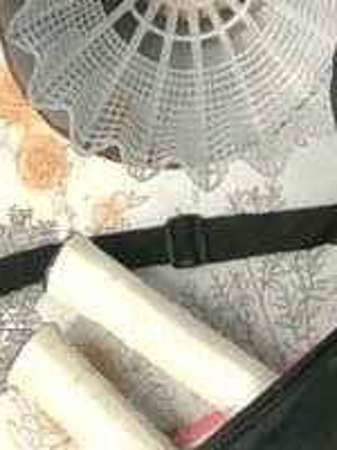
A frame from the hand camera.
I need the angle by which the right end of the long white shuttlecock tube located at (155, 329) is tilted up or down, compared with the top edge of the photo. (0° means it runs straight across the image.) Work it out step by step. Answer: Ends: right (262, 402); left (55, 260)
Result: down by 34°
